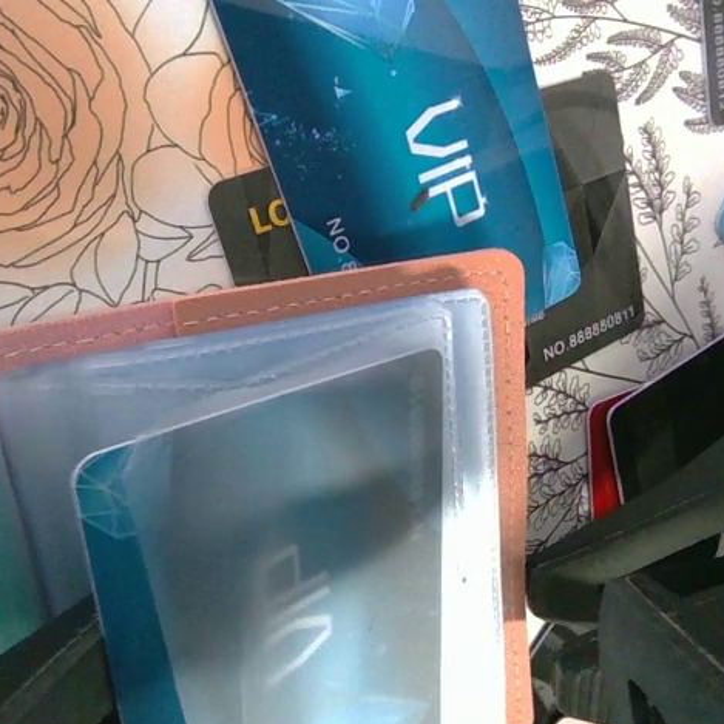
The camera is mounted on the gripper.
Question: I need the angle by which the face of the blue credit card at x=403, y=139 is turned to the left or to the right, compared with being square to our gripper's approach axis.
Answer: 31 deg to the right

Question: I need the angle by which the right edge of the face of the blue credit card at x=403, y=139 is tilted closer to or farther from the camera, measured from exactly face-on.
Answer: 32 deg farther from the camera

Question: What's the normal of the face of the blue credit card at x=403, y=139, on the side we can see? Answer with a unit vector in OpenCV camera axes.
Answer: (0.47, 0.15, -0.87)

